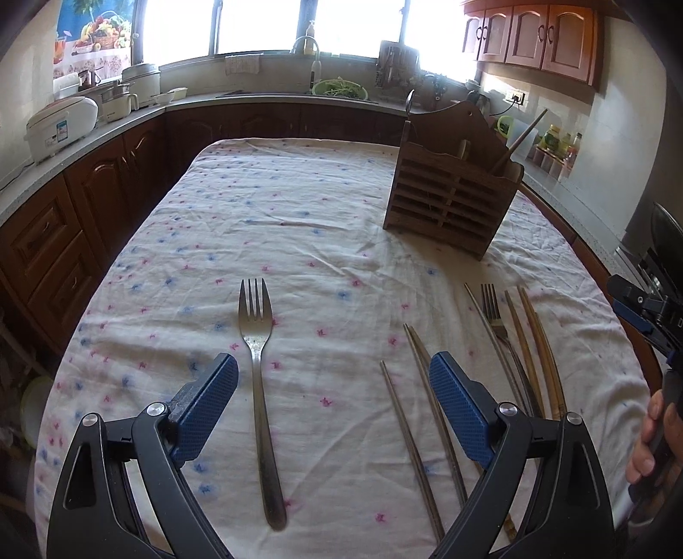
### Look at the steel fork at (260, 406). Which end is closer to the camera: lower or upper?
The lower end

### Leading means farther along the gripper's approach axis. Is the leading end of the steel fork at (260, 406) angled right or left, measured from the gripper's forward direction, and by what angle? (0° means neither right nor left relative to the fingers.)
Left by 13°

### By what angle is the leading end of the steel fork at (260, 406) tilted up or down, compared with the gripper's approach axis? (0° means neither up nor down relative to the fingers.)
Up by 31°

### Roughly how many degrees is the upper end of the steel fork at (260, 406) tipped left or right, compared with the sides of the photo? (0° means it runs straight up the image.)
Left by 5°

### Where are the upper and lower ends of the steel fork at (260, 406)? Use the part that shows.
(255, 278) and (279, 530)

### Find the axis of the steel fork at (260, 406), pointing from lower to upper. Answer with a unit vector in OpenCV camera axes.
[-0.22, -0.71, 0.67]

